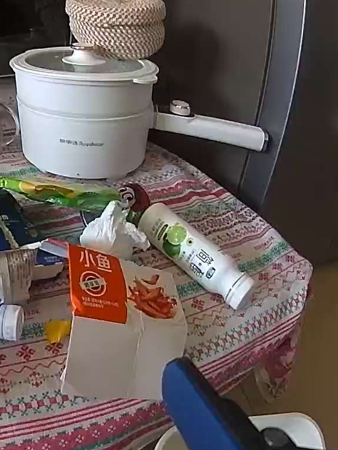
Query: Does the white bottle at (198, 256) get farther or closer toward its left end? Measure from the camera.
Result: Farther
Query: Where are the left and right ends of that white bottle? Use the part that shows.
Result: (144, 212) and (249, 302)
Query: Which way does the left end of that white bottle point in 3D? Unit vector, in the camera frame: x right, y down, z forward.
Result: (-0.72, -0.55, 0.42)
